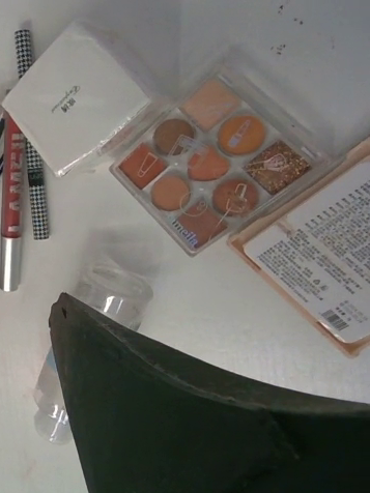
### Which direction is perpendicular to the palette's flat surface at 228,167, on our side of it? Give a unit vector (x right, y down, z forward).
x=-0.22, y=0.19, z=-0.96

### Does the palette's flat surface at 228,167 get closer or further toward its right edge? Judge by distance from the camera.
Closer

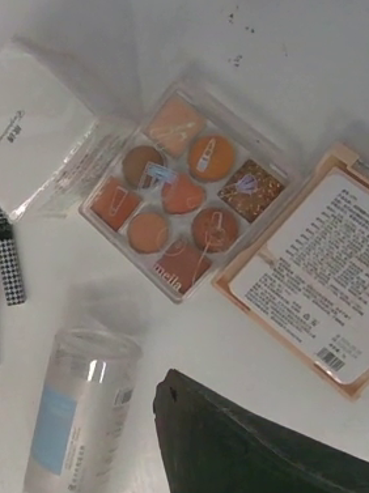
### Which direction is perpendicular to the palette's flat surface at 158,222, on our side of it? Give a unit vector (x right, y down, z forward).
x=-0.28, y=0.08, z=-0.96

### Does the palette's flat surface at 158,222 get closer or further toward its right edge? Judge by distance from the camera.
Closer

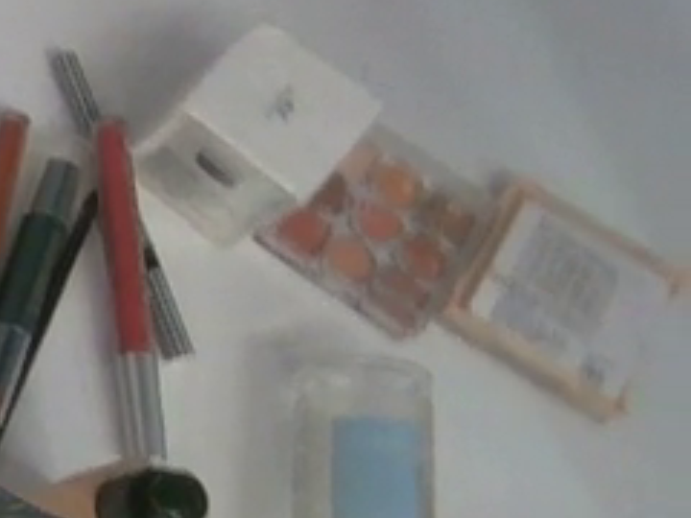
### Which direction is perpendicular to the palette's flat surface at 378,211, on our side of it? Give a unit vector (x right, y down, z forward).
x=0.57, y=-0.36, z=-0.74

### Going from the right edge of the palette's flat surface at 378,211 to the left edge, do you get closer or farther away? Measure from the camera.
Closer

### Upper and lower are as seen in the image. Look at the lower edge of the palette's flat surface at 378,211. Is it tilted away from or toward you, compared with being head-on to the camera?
Toward me

